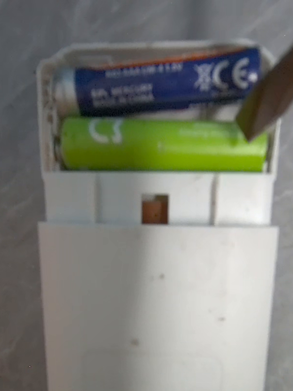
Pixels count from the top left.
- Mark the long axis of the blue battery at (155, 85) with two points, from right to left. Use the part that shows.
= (260, 74) and (54, 96)
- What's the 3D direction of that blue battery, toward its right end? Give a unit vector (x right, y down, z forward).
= (0.99, -0.07, -0.12)
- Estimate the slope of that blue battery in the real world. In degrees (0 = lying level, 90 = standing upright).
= 10 deg
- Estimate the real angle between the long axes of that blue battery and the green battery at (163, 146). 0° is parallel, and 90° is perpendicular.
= 7 deg
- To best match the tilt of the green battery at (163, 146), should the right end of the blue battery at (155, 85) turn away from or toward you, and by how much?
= turn it away from me by 2 deg
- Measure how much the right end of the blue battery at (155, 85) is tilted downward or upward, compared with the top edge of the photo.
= upward by 6 deg
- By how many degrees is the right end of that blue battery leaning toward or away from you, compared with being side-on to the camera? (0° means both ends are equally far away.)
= toward me by 4 deg
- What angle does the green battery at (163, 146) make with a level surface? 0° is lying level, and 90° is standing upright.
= 14 deg
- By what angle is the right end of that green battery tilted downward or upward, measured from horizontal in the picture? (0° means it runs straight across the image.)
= downward by 2 deg
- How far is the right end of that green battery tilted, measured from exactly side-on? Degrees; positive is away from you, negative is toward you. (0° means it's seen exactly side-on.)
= -1
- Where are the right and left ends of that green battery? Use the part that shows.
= (267, 150) and (59, 142)
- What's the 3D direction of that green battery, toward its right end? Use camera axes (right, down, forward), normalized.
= (1.00, 0.04, -0.06)
